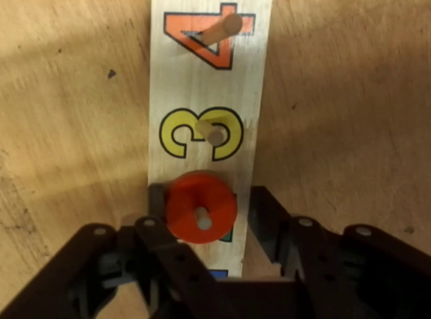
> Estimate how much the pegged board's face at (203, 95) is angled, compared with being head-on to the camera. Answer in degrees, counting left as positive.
-7
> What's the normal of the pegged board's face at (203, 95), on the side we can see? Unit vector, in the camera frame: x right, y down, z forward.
x=0.16, y=0.26, z=-0.95
